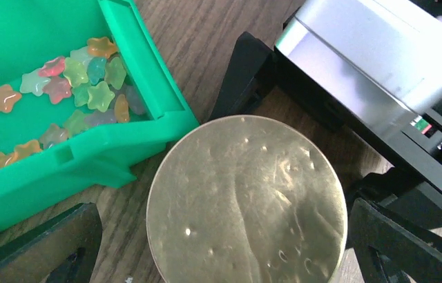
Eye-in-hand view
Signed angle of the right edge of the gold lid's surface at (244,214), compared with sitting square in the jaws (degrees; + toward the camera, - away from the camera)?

-1

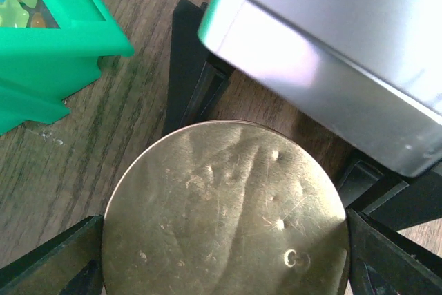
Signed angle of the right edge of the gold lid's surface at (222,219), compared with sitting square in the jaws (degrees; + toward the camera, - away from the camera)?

0

